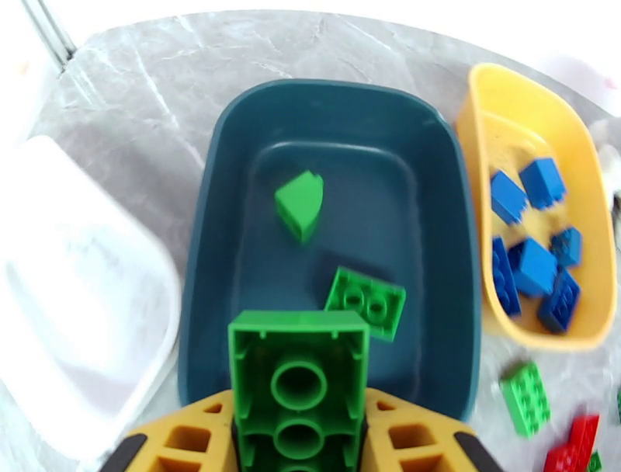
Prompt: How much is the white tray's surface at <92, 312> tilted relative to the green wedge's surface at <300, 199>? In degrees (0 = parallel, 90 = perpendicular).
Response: 1 degree

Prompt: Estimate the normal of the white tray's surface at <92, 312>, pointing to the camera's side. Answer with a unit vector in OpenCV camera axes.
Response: (0.05, -0.30, -0.95)

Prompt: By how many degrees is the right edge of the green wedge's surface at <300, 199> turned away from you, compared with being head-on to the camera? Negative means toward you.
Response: 1

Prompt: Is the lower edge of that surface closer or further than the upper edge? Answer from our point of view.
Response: closer

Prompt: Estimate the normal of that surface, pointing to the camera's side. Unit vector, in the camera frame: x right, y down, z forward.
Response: (0.04, -0.29, -0.96)

